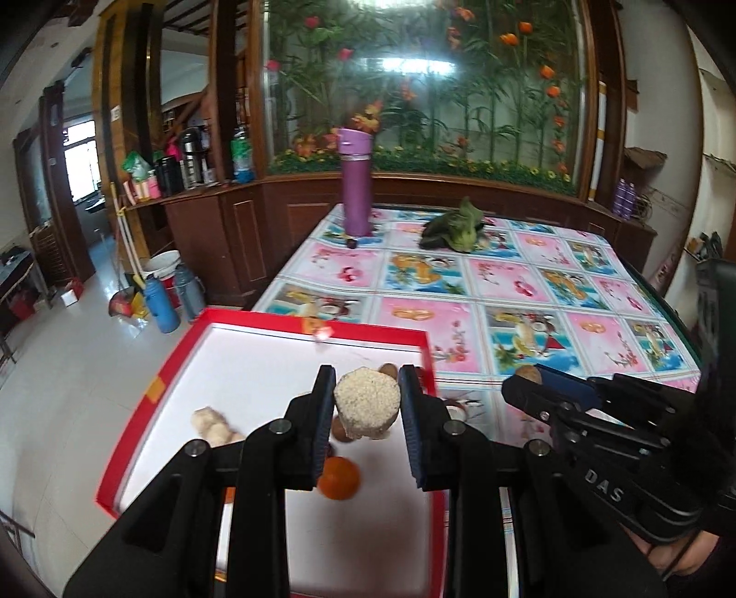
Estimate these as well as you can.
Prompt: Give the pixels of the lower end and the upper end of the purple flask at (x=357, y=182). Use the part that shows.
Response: (x=358, y=236) and (x=356, y=128)

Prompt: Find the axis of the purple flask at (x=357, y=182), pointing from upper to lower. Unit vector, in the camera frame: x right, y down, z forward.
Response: (0.00, 0.81, 0.58)

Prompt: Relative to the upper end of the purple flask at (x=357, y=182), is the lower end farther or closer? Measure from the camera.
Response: Farther.

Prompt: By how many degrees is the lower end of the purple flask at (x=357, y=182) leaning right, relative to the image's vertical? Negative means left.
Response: 1

